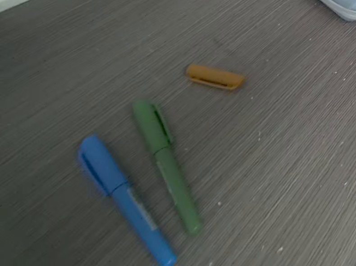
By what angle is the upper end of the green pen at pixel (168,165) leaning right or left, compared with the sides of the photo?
22 degrees left
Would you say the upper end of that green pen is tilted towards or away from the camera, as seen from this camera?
away
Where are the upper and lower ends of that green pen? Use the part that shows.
(141,99) and (196,233)
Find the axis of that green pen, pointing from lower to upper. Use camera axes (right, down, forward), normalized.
x=-0.39, y=-0.81, z=0.44
